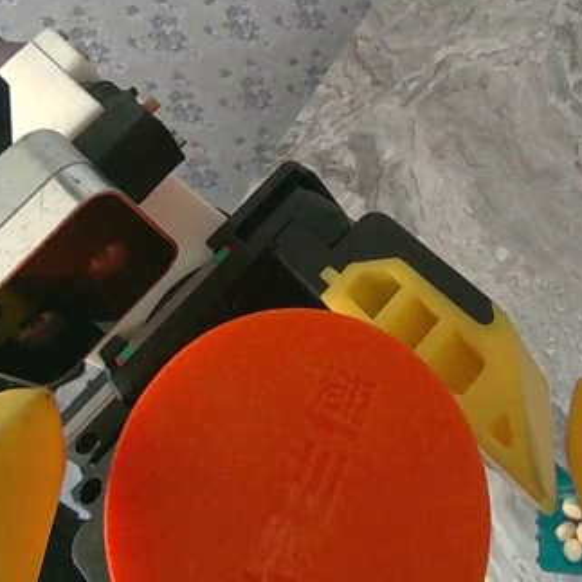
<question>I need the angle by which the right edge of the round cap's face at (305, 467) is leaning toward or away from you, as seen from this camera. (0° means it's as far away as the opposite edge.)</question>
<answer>2° toward.</answer>
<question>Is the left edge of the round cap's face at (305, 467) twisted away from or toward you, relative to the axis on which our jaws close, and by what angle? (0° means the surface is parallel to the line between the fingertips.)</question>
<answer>1° away.</answer>
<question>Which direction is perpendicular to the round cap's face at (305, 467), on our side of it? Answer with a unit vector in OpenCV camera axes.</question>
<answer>(-0.06, -0.21, -0.98)</answer>
